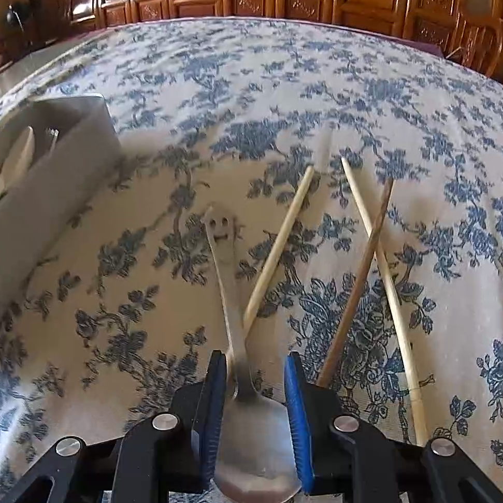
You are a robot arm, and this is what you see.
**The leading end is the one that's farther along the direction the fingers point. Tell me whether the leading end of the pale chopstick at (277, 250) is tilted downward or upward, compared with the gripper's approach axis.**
upward

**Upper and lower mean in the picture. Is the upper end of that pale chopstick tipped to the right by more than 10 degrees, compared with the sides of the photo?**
yes

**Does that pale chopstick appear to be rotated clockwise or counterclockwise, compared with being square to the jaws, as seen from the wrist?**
clockwise

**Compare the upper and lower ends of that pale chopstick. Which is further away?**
the upper end

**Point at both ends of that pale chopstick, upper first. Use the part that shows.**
(312, 166) and (241, 334)

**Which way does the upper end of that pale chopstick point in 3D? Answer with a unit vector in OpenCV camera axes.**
[0.36, -0.76, 0.53]

